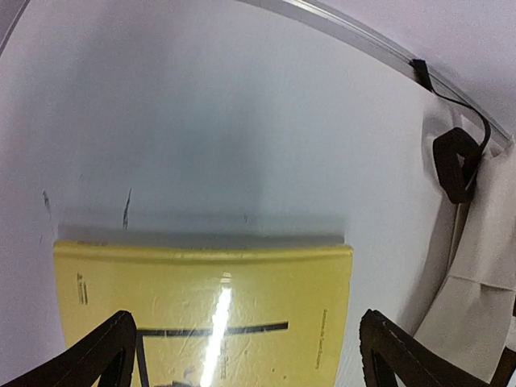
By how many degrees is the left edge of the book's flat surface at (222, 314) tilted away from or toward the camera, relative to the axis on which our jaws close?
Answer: Toward by 15 degrees.
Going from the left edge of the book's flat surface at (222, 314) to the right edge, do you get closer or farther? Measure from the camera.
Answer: Farther.
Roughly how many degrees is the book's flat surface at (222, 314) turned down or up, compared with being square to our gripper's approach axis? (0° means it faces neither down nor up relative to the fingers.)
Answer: Up by 26 degrees.
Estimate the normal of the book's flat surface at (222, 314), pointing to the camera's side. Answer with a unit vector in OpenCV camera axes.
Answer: [0.28, 0.00, -0.96]
